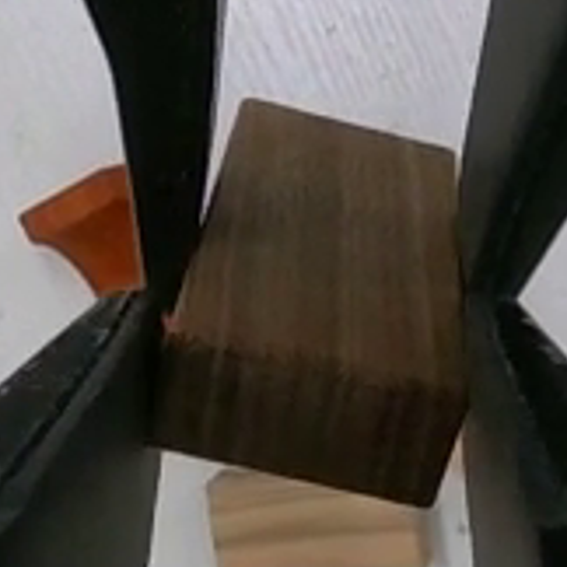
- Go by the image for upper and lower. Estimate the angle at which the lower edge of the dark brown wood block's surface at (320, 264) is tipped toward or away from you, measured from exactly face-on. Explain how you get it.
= Normal (right, down, forward): [0.17, -0.84, -0.52]
Result: 59° toward me
